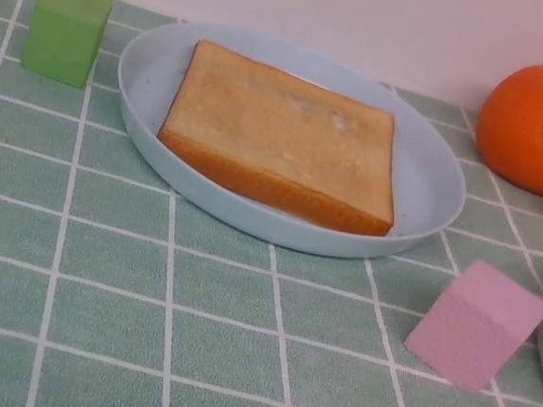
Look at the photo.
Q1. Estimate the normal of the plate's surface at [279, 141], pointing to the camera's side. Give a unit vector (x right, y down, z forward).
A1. (0.39, -0.76, -0.52)

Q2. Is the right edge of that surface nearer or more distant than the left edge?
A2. more distant

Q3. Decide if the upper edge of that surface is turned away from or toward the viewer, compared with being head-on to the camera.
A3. away

